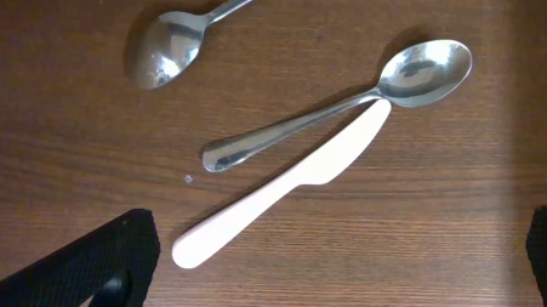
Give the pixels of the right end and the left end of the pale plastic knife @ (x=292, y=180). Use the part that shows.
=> (x=395, y=112) and (x=172, y=258)
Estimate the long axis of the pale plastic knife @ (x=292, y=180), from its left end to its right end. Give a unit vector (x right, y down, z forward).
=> x=0.83, y=-0.53, z=-0.16
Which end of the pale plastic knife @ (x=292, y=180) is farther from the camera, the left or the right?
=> the left end
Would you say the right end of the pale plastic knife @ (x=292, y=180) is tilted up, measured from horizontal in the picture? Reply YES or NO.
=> YES
